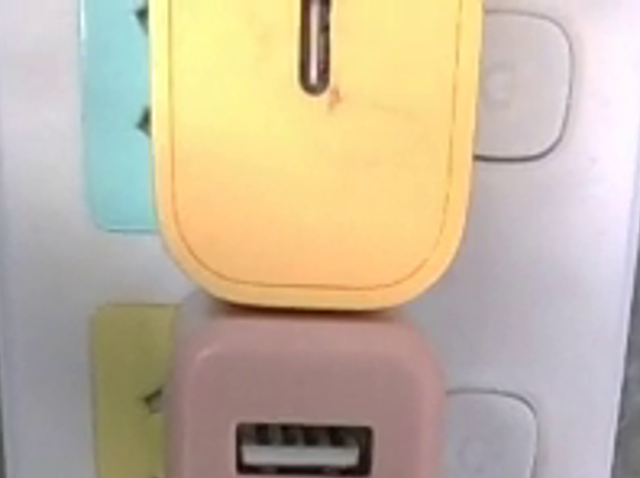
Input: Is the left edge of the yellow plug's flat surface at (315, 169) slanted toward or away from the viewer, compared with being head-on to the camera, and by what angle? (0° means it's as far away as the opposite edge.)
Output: toward by 2 degrees
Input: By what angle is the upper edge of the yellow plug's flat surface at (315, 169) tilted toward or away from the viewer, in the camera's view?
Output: away by 3 degrees
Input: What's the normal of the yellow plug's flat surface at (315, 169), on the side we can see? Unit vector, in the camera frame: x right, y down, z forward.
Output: (0.04, 0.00, -1.00)
